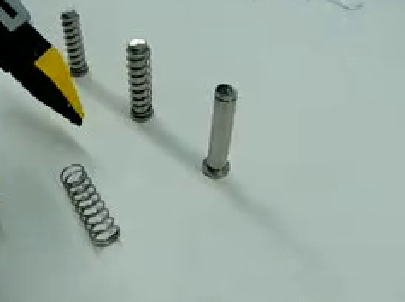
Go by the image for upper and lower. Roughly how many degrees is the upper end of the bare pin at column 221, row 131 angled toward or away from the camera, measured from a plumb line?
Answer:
0 degrees
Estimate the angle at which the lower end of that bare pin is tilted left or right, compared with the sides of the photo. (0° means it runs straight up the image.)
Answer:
left by 7 degrees
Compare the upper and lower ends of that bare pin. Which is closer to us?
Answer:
the upper end
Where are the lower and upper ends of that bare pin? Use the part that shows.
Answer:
column 214, row 178 and column 226, row 84
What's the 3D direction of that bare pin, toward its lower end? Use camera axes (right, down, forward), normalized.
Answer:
(-0.07, 0.70, 0.71)
